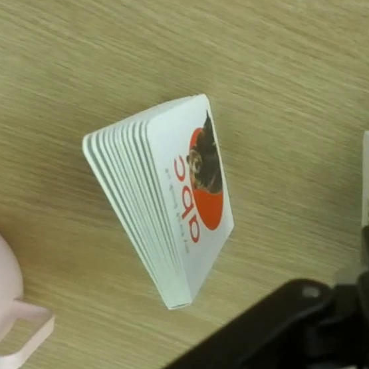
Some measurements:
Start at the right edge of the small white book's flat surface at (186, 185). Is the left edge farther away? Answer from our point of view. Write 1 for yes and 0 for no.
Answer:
0
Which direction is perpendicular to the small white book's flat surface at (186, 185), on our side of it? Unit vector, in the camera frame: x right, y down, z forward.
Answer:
x=0.93, y=-0.12, z=-0.35
